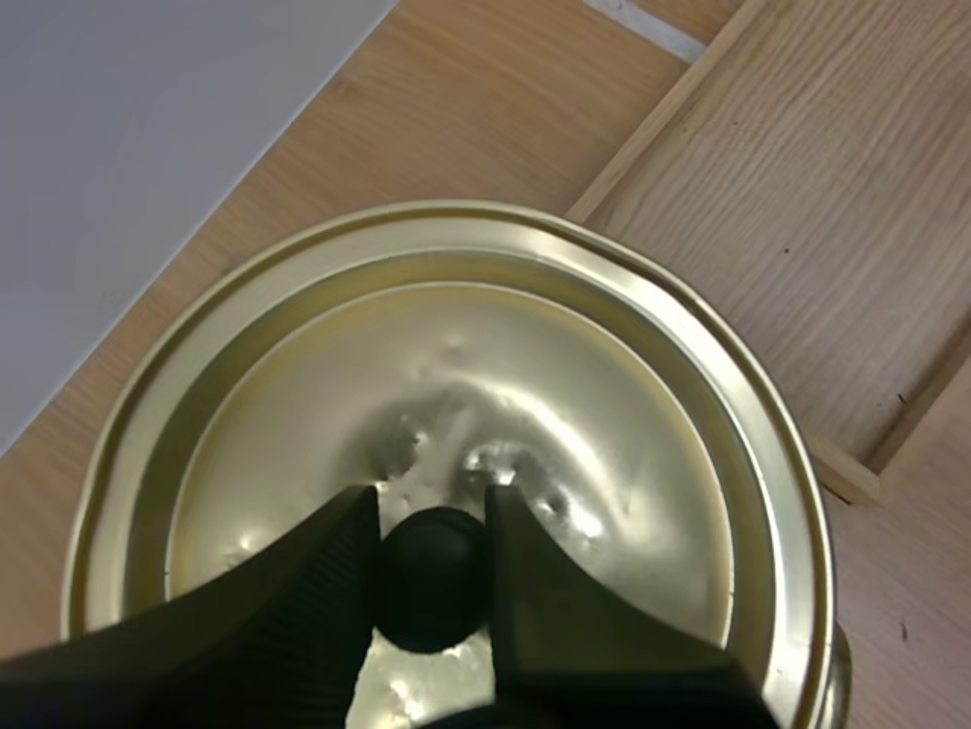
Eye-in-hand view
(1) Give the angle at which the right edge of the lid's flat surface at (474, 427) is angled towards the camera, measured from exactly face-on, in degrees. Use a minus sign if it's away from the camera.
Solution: 2
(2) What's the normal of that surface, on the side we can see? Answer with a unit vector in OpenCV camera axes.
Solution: (-0.02, -0.09, -1.00)
